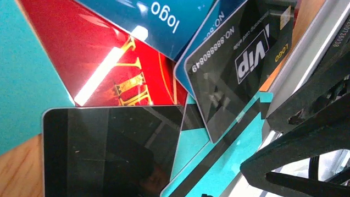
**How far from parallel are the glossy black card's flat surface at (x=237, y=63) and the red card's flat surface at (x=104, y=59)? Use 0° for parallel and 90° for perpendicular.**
3°.

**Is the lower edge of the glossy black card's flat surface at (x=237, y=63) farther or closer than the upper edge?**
Farther.

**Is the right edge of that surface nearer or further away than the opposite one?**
Further away.

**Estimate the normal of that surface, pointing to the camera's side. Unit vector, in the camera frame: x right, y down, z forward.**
x=0.67, y=0.30, z=-0.68

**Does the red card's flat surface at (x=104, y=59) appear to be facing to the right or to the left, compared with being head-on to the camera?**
Right.

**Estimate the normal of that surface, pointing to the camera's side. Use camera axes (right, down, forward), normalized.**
x=0.65, y=0.27, z=-0.71

